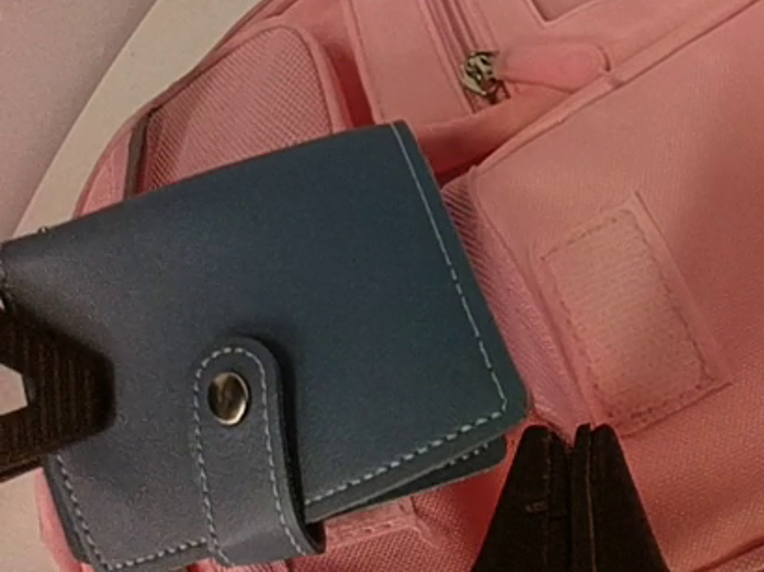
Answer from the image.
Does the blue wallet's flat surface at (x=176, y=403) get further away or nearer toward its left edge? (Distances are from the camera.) further away
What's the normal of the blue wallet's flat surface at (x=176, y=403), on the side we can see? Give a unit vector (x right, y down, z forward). [-0.27, -0.12, -0.95]
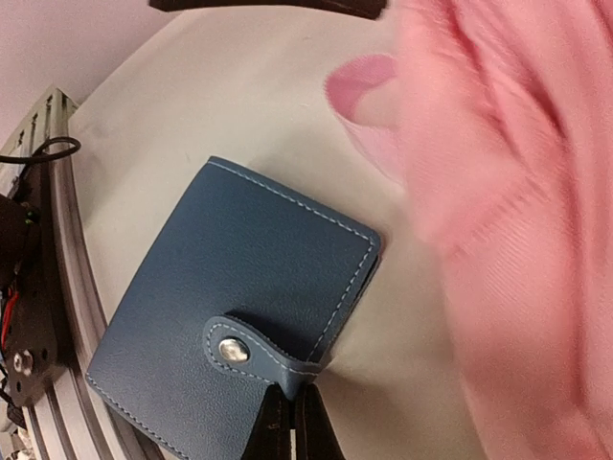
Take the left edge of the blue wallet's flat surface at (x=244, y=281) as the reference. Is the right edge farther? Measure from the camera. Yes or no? no
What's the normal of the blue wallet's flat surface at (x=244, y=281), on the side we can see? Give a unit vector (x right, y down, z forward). [-0.12, -0.26, -0.96]
